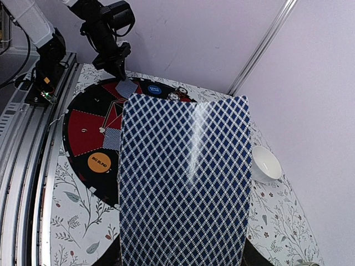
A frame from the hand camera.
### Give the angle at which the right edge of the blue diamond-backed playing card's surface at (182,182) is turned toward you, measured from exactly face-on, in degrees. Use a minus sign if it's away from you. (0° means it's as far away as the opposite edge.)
-2

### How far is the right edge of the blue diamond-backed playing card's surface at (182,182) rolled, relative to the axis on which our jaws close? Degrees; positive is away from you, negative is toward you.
2

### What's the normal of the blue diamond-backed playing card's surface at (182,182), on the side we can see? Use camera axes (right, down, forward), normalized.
(0.01, -0.38, -0.93)

